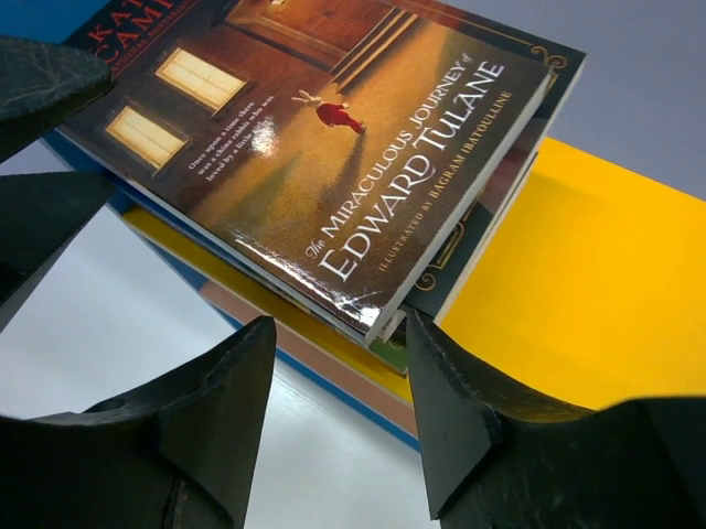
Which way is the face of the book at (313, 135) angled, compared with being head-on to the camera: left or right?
Left
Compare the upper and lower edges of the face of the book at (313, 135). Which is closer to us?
Lower
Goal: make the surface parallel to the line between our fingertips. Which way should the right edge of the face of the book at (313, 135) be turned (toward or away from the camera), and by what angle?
Turn it 4 degrees away from the camera
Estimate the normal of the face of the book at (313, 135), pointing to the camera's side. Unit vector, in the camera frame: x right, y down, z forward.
[-0.09, -0.34, -0.94]
